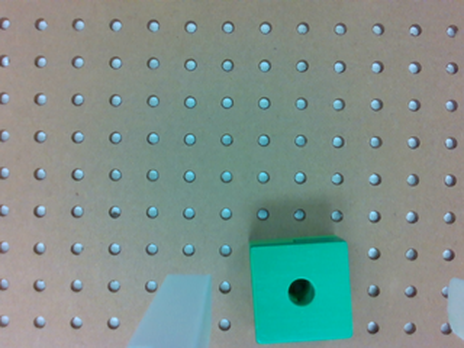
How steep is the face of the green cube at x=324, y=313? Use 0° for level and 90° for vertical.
1°.

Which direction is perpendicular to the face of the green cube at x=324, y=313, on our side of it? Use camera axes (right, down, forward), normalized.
(0.01, -0.01, -1.00)

